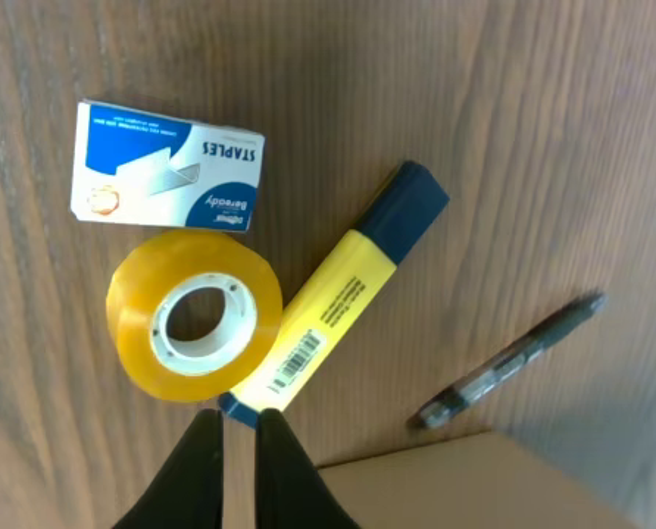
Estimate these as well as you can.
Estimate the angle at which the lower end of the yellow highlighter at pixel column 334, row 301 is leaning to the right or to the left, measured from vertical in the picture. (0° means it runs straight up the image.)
Left by 37°
